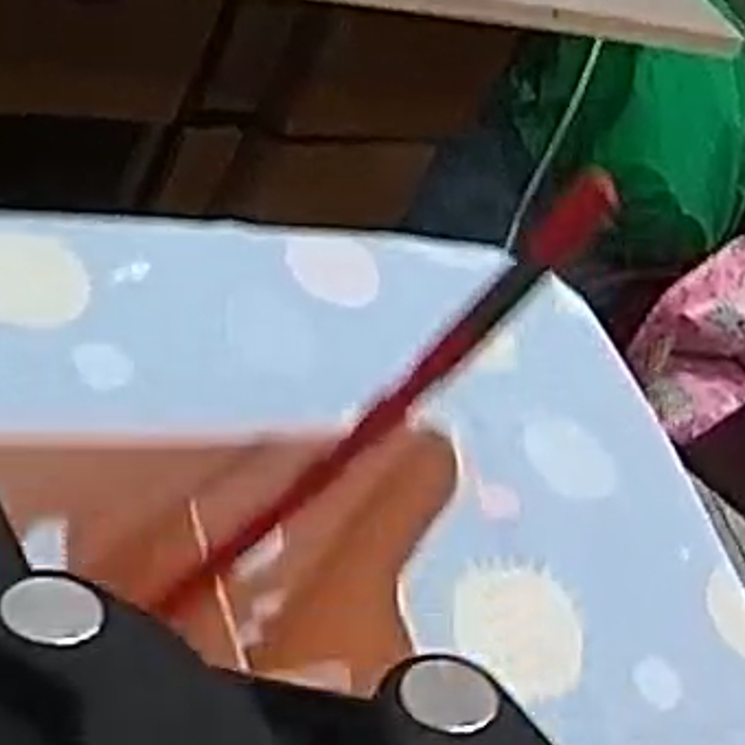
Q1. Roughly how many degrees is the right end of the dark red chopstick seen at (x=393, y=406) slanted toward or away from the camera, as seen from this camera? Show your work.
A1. Ends: right (x=610, y=180); left (x=155, y=609)
Axis, left to right (right, down, forward): x=0.72, y=-0.65, z=-0.23
Result: 14 deg toward the camera.

